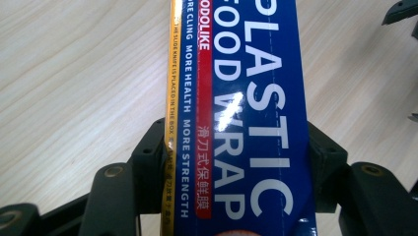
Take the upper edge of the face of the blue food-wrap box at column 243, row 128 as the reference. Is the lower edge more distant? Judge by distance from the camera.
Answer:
no
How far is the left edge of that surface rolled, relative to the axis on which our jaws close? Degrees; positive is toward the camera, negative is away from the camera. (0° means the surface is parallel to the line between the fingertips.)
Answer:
2
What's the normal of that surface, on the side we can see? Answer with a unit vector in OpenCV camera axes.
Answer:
(0.04, -0.26, -0.96)
